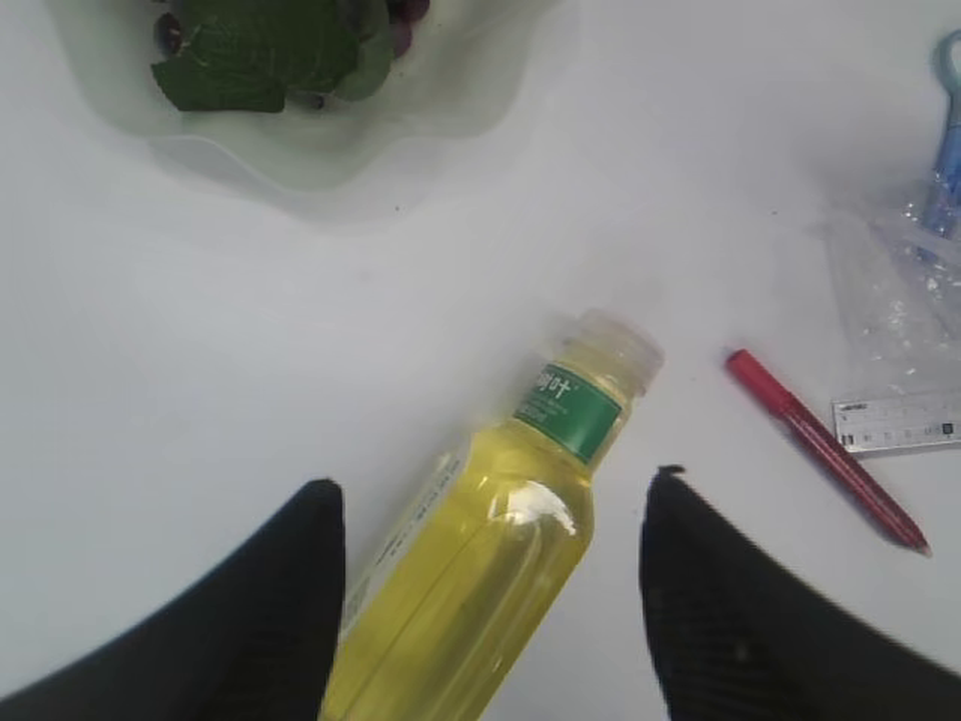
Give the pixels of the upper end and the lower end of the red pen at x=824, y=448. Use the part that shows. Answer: x=732, y=354 and x=928, y=556
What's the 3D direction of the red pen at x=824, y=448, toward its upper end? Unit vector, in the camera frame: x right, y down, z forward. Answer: [-0.70, -0.71, -0.06]
